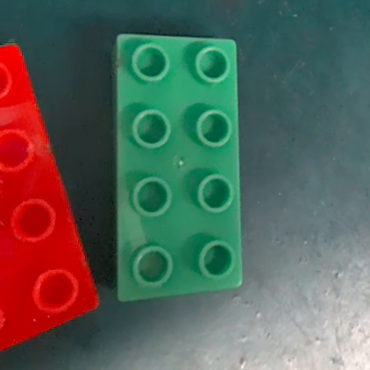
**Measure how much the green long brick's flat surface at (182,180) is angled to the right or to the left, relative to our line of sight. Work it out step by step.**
Normal (right, down, forward): (0.12, -0.03, -0.99)
Result: right by 7 degrees

